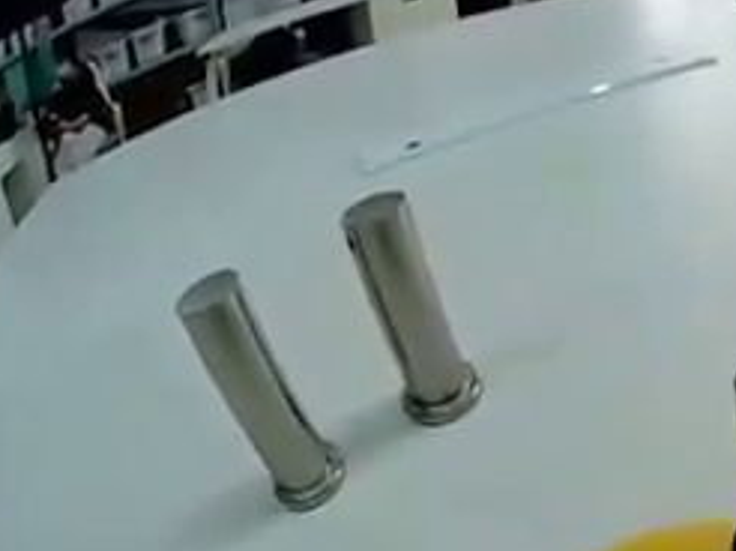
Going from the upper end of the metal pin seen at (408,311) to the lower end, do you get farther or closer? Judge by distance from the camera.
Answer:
farther
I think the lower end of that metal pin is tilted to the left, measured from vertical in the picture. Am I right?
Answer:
nope
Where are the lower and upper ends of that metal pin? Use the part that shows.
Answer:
(454,421) and (370,198)
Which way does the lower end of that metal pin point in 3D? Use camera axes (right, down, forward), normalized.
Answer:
(0.33, 0.84, 0.42)
